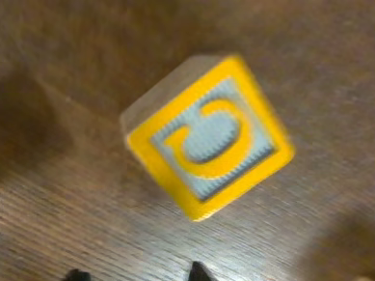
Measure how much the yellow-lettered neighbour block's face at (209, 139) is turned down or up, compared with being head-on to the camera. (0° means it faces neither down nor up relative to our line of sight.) 15° down
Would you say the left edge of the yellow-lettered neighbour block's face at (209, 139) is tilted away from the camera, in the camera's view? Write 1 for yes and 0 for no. 0
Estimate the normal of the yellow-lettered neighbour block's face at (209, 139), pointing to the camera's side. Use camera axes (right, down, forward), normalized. [0.22, 0.25, -0.94]
